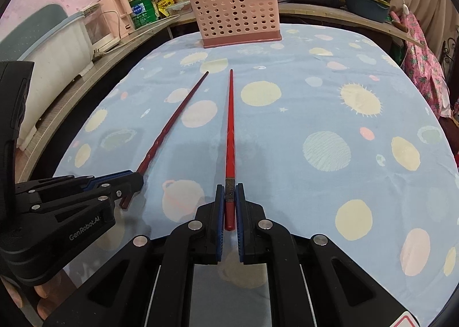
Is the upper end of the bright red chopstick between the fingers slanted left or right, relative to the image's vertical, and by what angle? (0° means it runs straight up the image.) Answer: 1 deg right
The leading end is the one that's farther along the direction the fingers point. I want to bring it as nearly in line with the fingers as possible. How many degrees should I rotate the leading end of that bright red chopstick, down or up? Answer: turn it 30 deg down
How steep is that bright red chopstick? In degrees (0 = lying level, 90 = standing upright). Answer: 7 deg
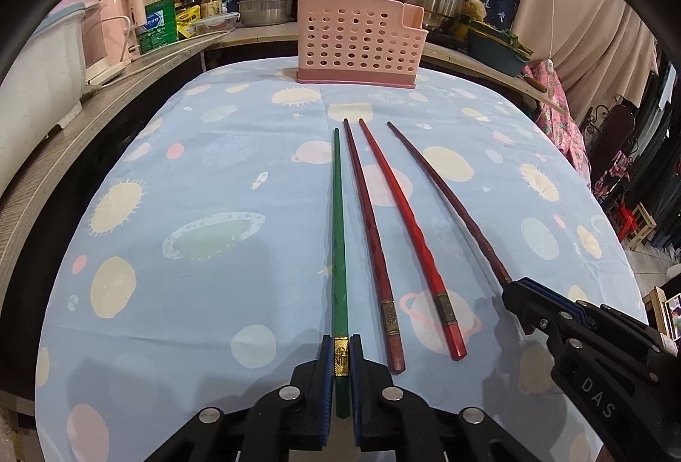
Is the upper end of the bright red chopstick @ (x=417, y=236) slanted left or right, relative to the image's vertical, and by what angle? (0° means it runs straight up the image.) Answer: 23 deg left
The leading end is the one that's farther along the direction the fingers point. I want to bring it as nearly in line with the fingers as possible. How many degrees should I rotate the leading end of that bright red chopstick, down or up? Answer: turn it 47 deg down
